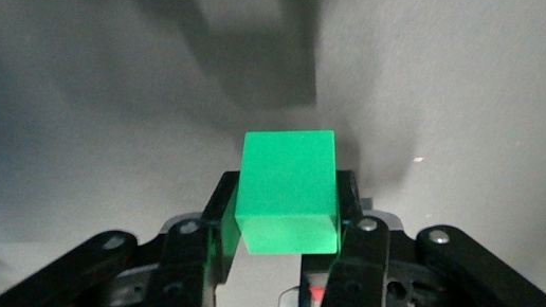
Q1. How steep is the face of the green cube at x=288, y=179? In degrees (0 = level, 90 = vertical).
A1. 86 degrees

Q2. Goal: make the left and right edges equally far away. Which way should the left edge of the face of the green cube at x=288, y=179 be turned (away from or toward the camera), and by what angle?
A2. turn it 6 degrees toward the camera

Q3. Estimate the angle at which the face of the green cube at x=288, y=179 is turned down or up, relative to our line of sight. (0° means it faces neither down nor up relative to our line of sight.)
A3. 28 degrees up

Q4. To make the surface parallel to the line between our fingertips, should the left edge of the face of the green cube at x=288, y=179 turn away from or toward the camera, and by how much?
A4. turn it 1 degree toward the camera

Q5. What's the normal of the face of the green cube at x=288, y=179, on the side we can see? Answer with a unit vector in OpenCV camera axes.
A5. [-0.11, -0.52, -0.85]

